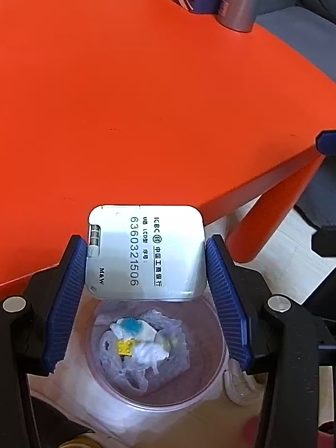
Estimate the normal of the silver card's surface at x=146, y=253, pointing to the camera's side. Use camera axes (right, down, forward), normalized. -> x=0.12, y=-0.32, z=-0.94
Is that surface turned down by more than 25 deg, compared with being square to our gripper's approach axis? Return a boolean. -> false
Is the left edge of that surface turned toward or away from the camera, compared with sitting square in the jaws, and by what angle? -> toward the camera by 3 deg
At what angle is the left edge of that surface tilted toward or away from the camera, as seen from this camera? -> toward the camera by 4 deg
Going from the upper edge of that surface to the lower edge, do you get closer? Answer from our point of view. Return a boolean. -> true
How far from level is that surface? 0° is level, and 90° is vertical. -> 13 deg
